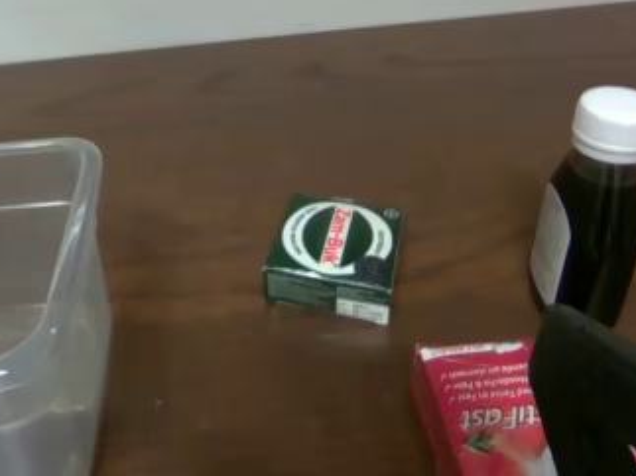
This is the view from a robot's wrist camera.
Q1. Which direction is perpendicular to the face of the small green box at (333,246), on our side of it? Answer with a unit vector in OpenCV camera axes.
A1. x=0.02, y=-0.70, z=-0.72

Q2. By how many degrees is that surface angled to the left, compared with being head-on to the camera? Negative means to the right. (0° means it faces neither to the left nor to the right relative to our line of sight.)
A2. -3

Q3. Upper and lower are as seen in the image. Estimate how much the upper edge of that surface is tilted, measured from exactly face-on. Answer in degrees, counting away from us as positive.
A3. 43

